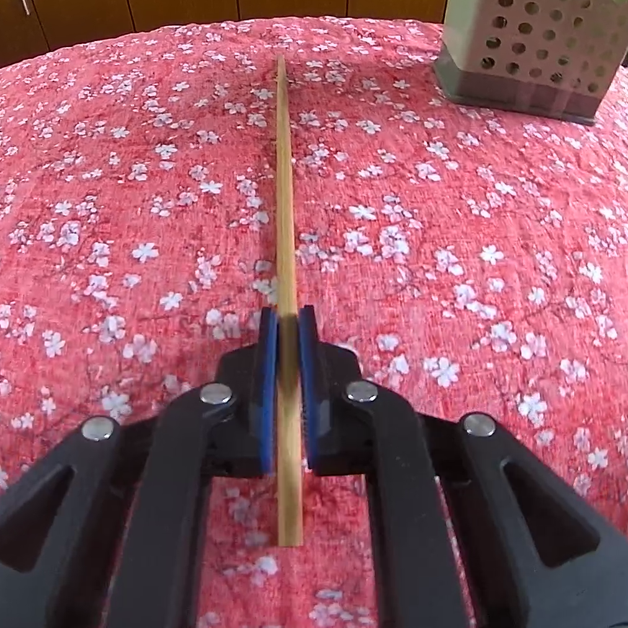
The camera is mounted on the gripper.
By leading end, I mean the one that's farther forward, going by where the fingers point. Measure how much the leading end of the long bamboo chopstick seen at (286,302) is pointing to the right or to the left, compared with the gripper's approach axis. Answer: Left by 1 degree.
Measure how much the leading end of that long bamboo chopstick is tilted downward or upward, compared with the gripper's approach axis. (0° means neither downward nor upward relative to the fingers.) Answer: Up by 35 degrees.
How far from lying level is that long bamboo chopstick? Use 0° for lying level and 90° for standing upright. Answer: 1 degree.
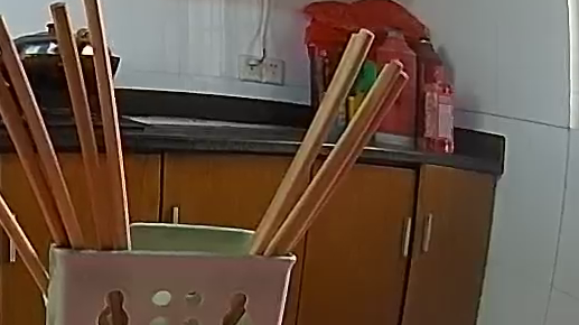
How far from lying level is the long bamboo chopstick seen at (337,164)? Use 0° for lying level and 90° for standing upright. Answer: 61 degrees.
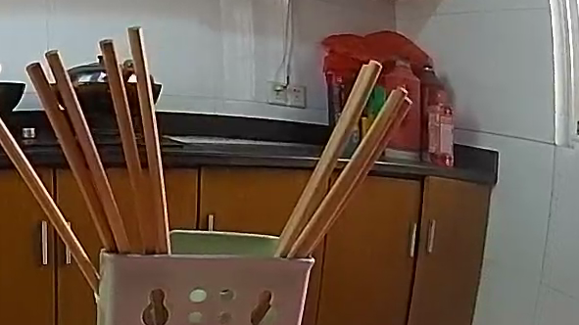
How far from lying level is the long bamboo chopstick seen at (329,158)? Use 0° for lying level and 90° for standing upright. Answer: 68 degrees.
